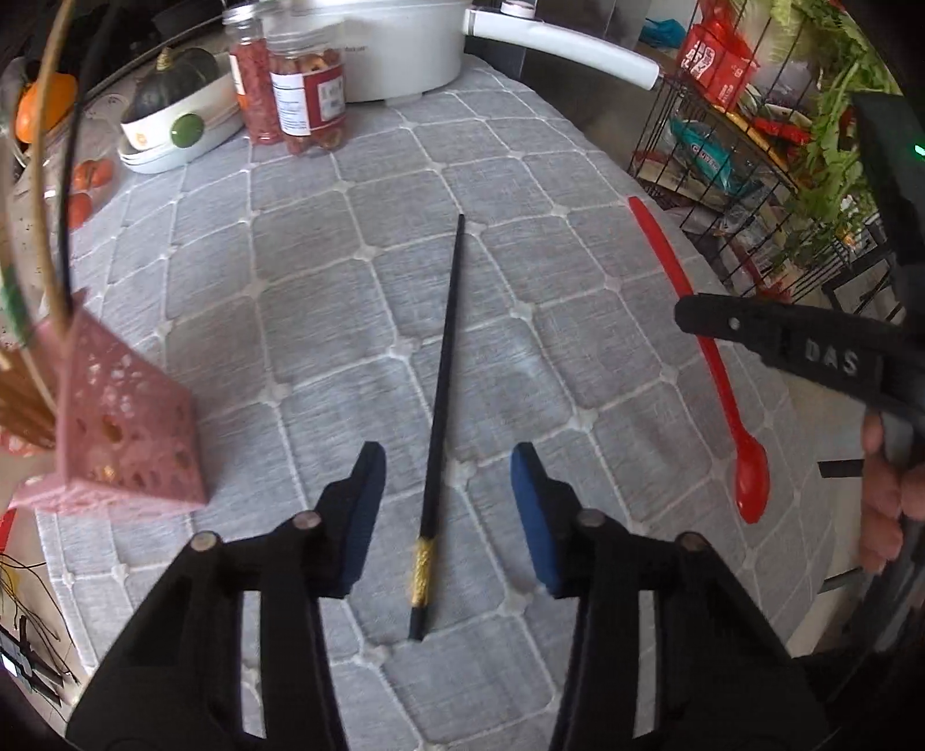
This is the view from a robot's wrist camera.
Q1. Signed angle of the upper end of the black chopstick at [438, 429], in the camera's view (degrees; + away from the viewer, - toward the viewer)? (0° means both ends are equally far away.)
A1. 21

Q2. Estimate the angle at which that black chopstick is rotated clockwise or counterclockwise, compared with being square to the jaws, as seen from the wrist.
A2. 7 degrees CW

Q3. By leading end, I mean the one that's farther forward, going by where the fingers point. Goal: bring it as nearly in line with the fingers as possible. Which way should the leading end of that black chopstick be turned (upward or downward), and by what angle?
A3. turn it 50 degrees down

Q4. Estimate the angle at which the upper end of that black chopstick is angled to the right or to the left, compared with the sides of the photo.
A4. 6 degrees right

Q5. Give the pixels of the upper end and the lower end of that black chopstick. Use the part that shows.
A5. [462, 214] and [415, 640]

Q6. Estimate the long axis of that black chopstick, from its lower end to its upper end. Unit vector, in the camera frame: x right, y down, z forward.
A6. x=0.08, y=-0.92, z=0.39

